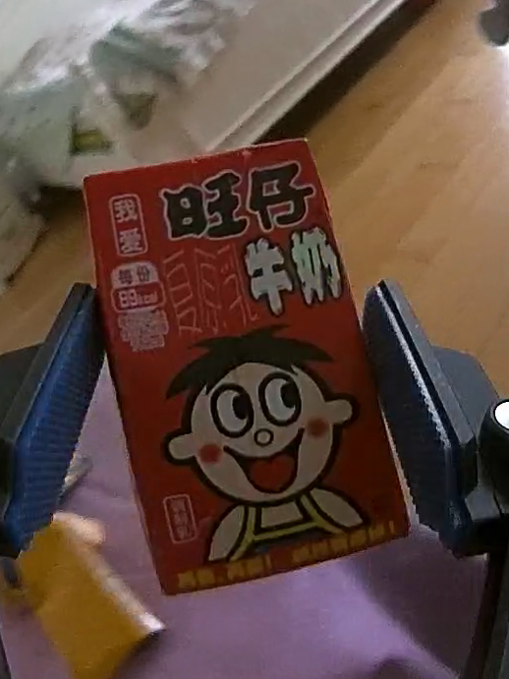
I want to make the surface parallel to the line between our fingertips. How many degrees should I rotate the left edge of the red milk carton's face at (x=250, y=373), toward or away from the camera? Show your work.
Normal (right, down, forward): (0.08, -0.08, -0.99)
Line between the fingertips: (1.00, 0.00, 0.05)
Result: Turn it 2° away from the camera.

